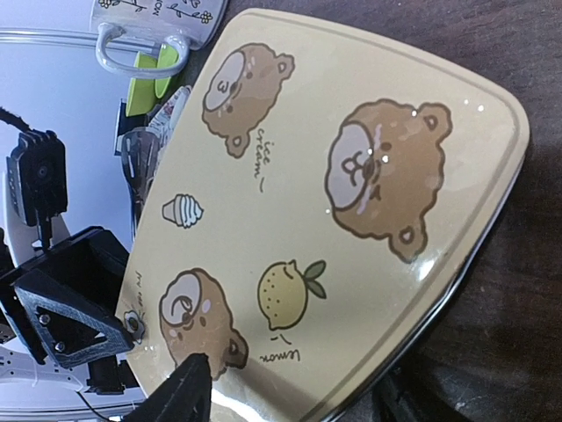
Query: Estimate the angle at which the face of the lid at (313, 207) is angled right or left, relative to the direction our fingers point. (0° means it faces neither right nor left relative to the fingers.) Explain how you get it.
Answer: Normal (right, down, forward): (-0.56, -0.05, -0.82)
Fingers: (0.02, -0.41, 0.91)
Result: 36 degrees left
